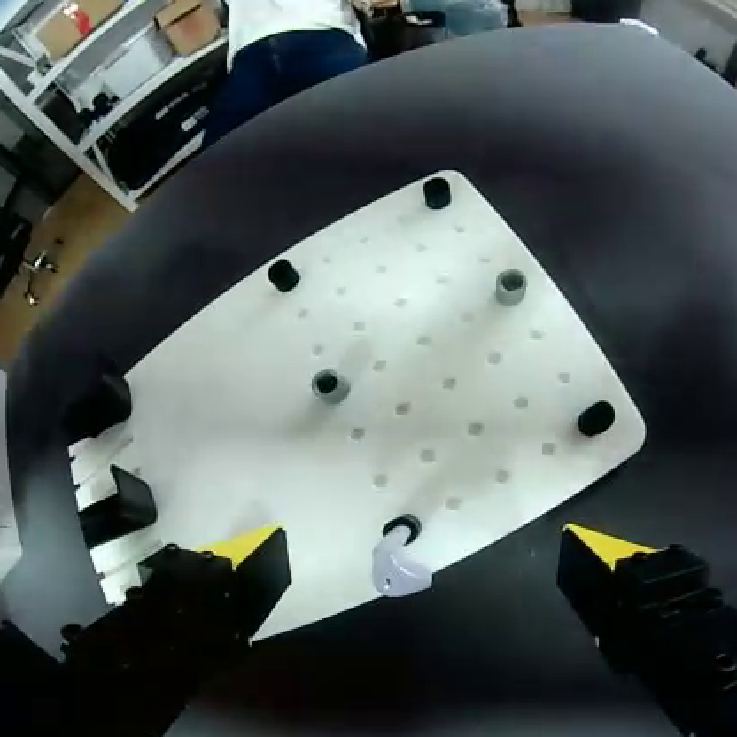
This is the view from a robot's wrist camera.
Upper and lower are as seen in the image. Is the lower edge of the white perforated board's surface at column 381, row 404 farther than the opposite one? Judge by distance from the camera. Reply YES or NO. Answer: NO
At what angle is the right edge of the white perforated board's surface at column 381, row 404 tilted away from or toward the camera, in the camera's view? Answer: toward by 14°
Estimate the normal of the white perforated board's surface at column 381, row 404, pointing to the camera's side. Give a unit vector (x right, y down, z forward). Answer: x=-0.27, y=-0.29, z=-0.92
